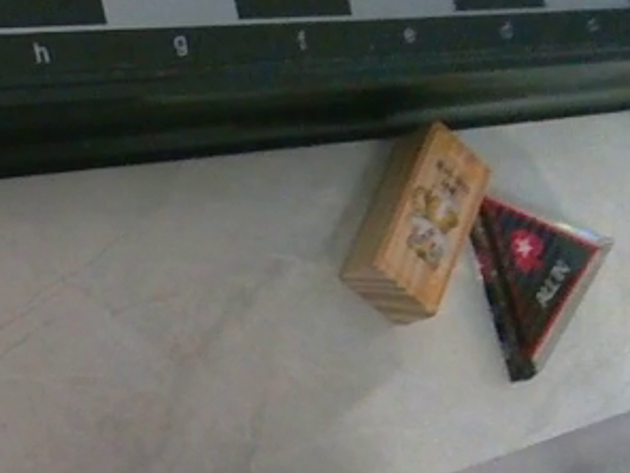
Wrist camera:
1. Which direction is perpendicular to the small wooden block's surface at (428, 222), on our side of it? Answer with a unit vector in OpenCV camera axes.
x=0.67, y=-0.30, z=-0.68
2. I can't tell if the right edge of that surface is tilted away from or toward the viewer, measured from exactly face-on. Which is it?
away from the viewer
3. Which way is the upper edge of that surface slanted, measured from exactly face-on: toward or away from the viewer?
away from the viewer
